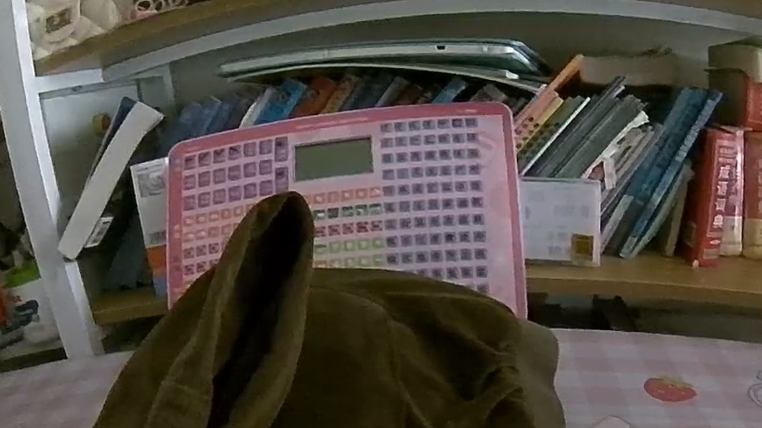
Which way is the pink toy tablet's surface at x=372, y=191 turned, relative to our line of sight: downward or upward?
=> Up
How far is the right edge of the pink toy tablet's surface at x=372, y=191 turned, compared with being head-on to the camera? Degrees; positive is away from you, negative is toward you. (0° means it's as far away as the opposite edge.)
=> -8
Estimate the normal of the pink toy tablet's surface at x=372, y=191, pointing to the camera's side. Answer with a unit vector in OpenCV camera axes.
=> x=-0.12, y=-0.27, z=-0.96
